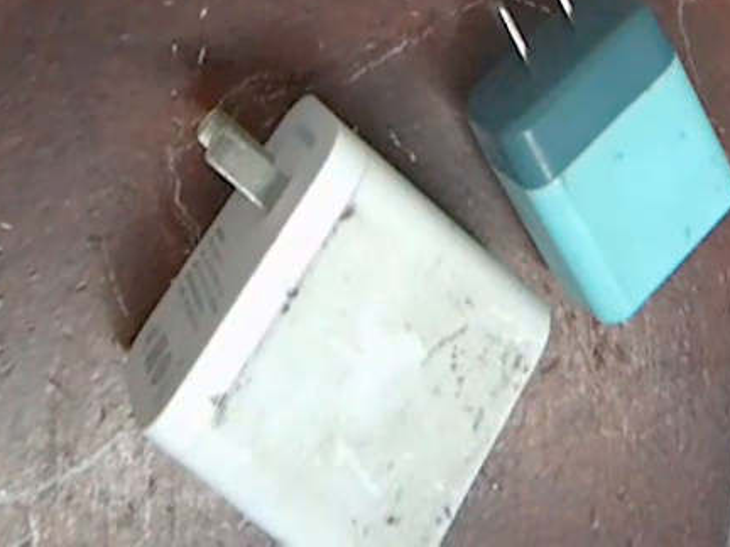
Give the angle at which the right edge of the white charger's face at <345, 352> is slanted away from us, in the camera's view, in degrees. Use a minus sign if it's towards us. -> 18
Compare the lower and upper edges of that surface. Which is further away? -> Lower
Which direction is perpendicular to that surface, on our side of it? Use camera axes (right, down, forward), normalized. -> x=0.31, y=0.31, z=-0.90
